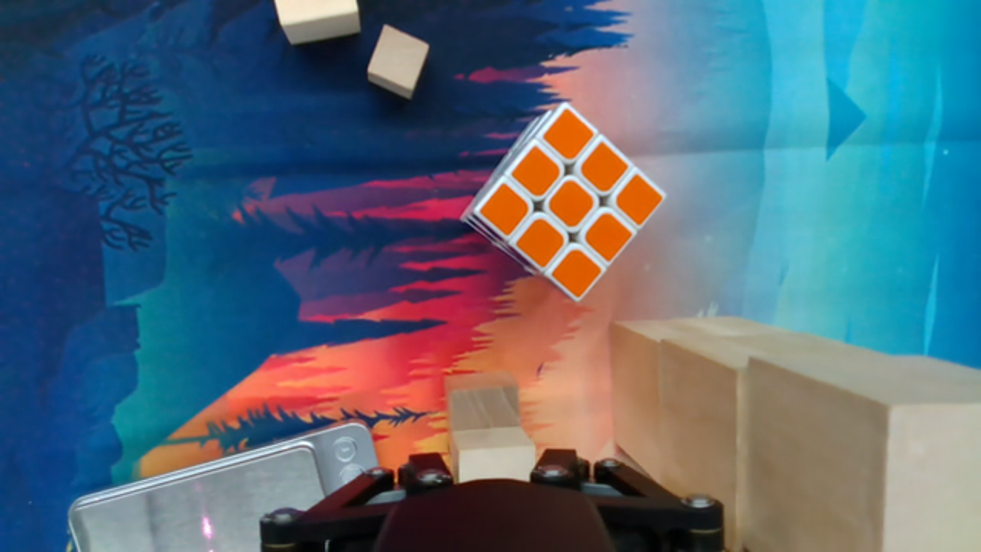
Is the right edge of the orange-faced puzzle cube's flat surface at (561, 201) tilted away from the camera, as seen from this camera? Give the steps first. Normal (right, down, forward): (0.14, 0.07, -0.99)
Result: yes
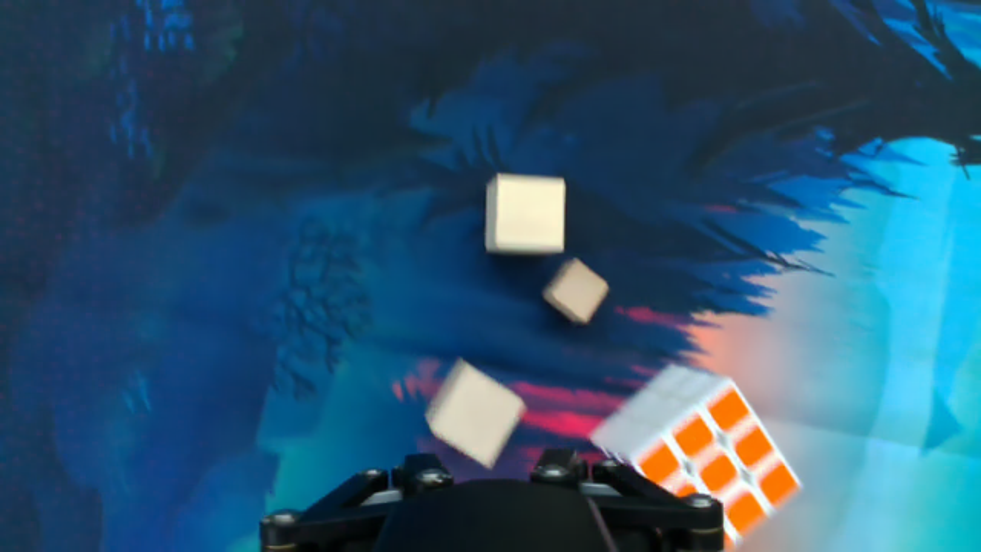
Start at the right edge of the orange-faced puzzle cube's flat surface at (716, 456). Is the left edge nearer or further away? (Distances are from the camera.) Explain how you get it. Normal (right, down, forward): (0.16, -0.04, -0.99)
Result: nearer
